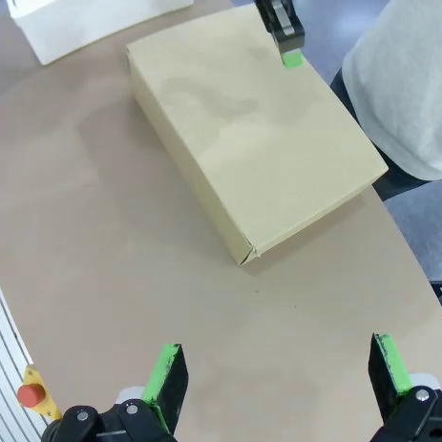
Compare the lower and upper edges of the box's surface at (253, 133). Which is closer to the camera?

The lower edge.

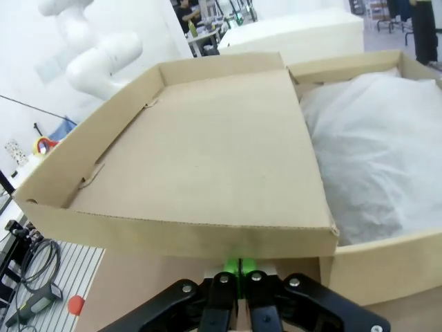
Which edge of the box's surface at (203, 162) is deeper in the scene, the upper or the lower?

The upper edge.

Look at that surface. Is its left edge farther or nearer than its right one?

Farther.

